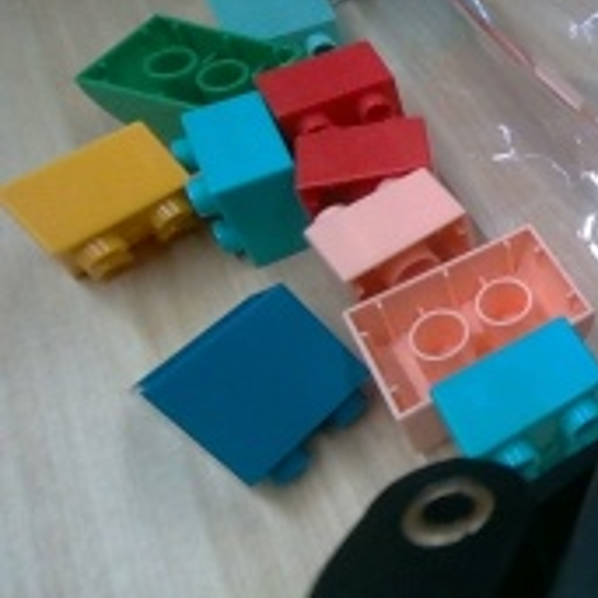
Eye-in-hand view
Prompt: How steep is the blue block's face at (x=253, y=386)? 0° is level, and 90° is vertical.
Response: 43 degrees

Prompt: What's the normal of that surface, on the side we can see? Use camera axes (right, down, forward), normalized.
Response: x=0.17, y=-0.01, z=-0.99

